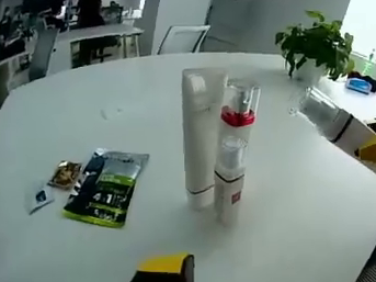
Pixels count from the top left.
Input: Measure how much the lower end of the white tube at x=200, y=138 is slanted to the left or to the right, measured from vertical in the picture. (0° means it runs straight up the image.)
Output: Left by 1°
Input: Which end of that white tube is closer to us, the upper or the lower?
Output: Upper
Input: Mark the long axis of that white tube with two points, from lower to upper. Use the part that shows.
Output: x=203, y=208 and x=205, y=68
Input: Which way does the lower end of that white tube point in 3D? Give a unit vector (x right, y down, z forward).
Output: [0.02, 0.88, 0.48]
